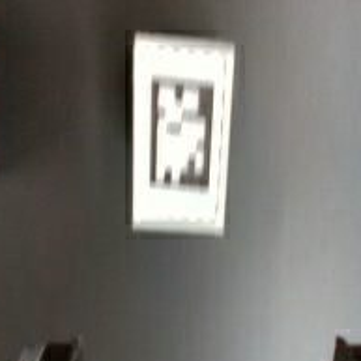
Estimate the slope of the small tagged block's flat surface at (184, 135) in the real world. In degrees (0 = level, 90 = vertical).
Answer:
2 degrees
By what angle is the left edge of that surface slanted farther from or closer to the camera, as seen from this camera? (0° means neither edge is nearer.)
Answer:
1 degree closer
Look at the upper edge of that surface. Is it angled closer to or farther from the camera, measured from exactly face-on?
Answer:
Closer
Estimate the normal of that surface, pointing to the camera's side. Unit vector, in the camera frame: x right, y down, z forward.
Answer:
x=0.00, y=0.26, z=-0.97
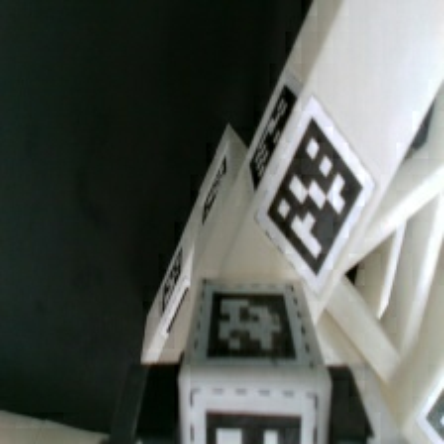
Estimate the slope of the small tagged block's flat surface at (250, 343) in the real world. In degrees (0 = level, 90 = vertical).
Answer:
89 degrees
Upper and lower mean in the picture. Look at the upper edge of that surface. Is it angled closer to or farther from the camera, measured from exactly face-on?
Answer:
Farther
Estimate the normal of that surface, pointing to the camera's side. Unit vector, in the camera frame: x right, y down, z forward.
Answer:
x=-0.02, y=-0.94, z=-0.33
